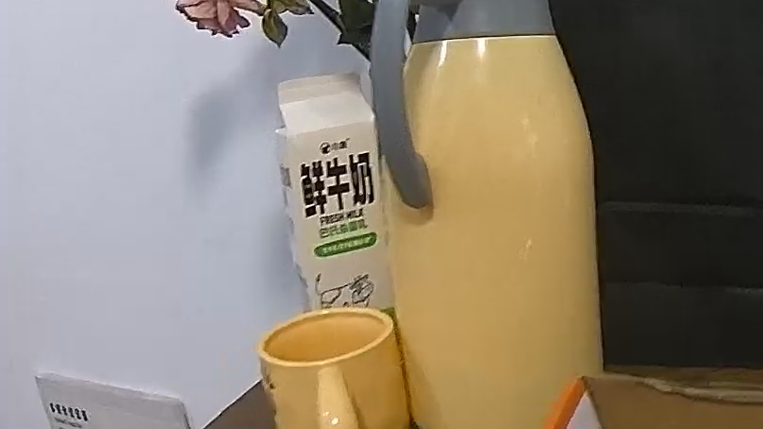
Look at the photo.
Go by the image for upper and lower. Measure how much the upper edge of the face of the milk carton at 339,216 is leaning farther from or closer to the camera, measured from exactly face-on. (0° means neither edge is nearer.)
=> Closer to the camera by 8 deg
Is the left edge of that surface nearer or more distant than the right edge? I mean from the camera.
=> Nearer
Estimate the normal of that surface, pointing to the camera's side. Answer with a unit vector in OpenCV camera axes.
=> (0.25, 0.13, -0.96)
